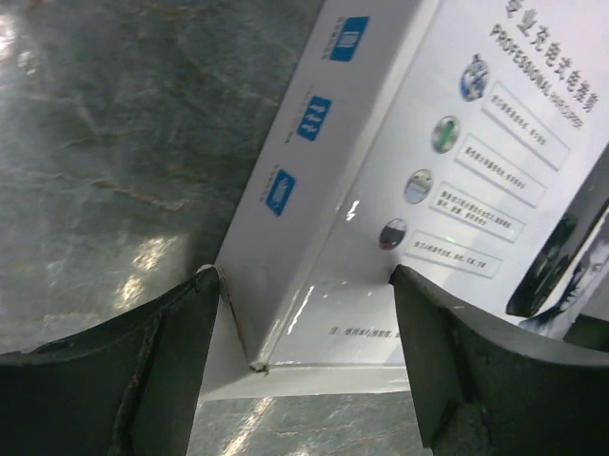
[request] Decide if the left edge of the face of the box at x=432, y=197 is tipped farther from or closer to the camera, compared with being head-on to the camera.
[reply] Closer
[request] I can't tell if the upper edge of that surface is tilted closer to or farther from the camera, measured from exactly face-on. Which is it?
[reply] Closer
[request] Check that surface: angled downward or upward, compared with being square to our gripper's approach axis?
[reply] Up
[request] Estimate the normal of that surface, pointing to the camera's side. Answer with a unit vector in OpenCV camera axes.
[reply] [0.47, 0.41, -0.78]
